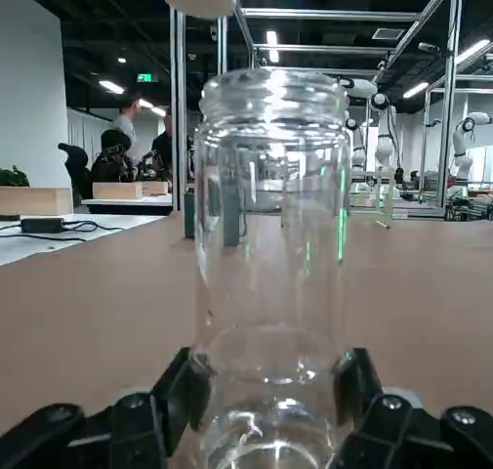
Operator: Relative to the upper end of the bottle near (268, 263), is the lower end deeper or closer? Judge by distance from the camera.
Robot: Deeper
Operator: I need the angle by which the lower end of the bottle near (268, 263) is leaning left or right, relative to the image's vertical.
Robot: 2 degrees left
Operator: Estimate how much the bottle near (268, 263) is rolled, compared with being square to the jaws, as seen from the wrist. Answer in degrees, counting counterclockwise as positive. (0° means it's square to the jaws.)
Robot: -3
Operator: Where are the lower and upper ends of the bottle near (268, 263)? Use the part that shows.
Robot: (262, 468) and (275, 69)
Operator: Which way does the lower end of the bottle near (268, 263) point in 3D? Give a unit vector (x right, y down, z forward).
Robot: x=-0.02, y=0.99, z=0.15
